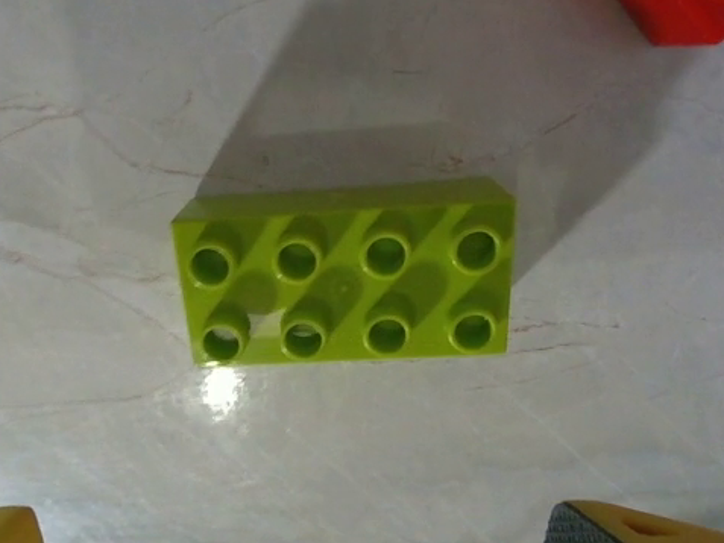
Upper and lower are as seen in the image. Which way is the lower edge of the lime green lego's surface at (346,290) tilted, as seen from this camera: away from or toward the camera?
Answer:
away
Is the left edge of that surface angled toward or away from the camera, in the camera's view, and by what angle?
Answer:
1° toward
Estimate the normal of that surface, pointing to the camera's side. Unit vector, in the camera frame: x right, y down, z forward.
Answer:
x=0.05, y=0.31, z=-0.95
